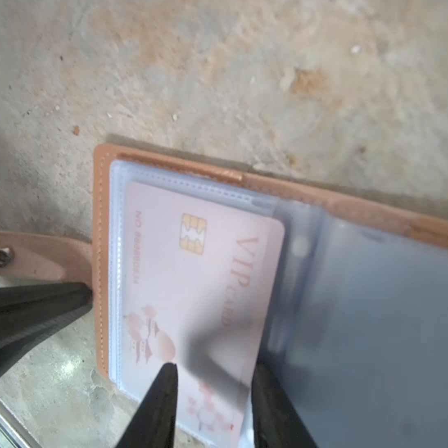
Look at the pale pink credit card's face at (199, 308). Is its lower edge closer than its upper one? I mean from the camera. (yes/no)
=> no
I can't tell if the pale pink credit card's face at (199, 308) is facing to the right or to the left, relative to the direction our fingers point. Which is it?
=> to the left
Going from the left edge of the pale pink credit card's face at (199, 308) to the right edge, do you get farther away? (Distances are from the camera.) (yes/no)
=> no
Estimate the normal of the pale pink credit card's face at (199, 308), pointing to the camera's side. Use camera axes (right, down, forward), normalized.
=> x=-0.40, y=0.23, z=-0.89
